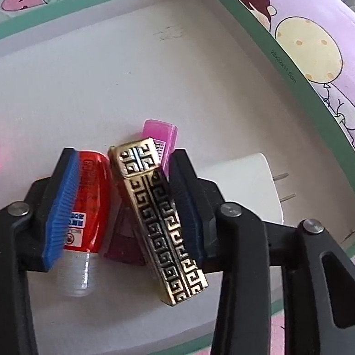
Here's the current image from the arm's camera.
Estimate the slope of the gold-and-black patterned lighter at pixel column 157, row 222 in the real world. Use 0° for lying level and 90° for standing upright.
17 deg
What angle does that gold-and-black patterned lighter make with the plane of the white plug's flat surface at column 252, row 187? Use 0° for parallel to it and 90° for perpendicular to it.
15 deg
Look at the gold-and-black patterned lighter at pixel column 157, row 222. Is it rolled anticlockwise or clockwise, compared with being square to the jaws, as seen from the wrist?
anticlockwise
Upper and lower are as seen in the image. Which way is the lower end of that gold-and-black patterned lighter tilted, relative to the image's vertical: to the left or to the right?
right
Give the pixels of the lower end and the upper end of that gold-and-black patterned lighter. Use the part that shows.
column 187, row 301 and column 127, row 141
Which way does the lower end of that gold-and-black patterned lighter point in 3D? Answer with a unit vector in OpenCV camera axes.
(0.36, 0.93, 0.02)
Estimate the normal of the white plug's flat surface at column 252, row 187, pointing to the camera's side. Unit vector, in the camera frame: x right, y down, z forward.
(0.05, -0.27, -0.96)
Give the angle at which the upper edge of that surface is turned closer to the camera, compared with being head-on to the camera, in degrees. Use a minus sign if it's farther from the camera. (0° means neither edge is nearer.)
-15
